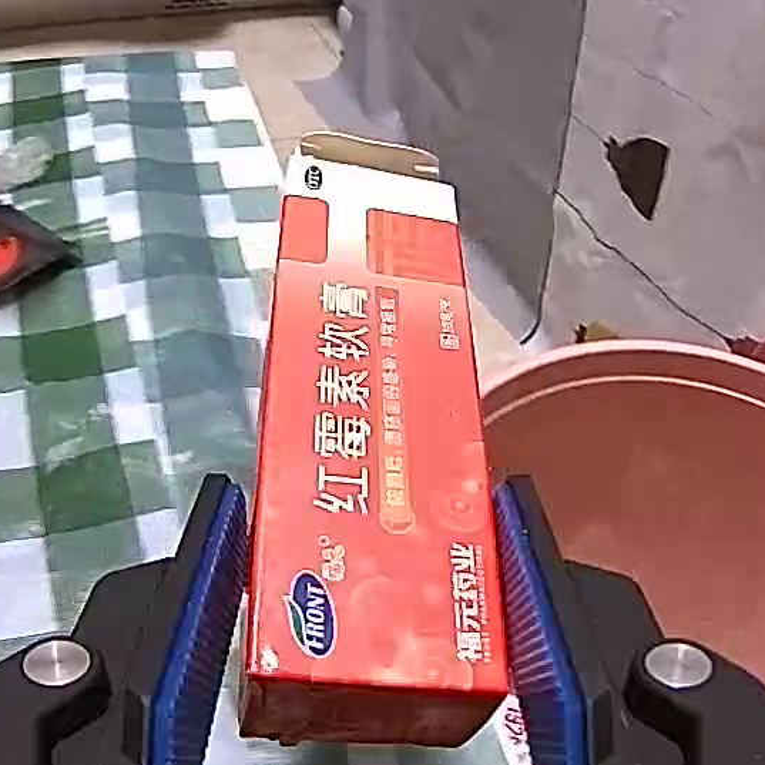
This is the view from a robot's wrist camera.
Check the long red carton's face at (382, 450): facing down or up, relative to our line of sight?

up

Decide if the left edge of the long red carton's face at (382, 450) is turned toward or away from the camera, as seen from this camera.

toward

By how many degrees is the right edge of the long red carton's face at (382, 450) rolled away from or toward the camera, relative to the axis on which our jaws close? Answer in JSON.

{"direction": "away", "degrees": 10}

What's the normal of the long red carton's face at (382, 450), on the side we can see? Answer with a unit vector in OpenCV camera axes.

x=0.20, y=-0.64, z=-0.74

